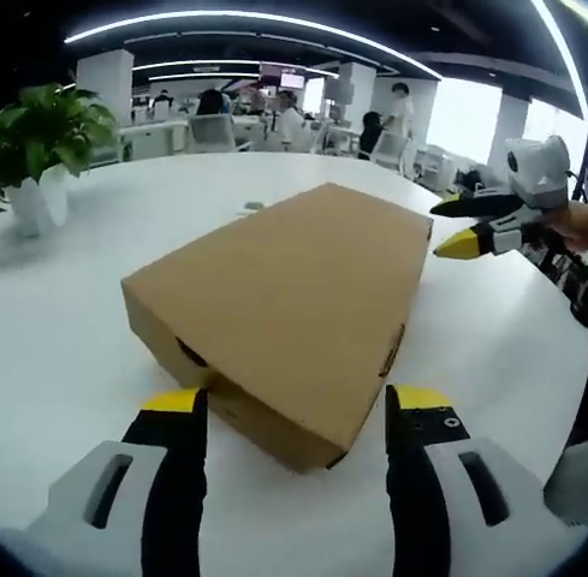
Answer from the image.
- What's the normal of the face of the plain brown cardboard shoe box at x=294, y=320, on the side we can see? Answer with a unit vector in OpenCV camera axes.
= x=0.14, y=-0.75, z=-0.64
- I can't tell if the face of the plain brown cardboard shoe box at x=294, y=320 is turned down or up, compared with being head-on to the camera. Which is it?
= up
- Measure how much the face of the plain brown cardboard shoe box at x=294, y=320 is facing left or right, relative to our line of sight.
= right by 11 deg
